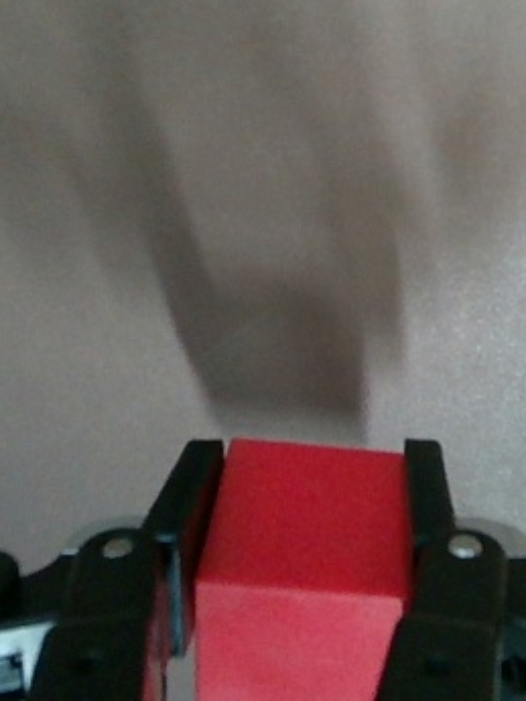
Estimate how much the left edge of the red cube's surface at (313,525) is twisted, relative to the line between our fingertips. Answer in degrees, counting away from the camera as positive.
-5
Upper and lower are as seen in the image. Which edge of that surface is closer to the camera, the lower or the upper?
The lower edge.
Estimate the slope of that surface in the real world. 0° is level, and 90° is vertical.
87°.
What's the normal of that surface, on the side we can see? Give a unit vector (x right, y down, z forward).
[0.01, -0.83, -0.55]
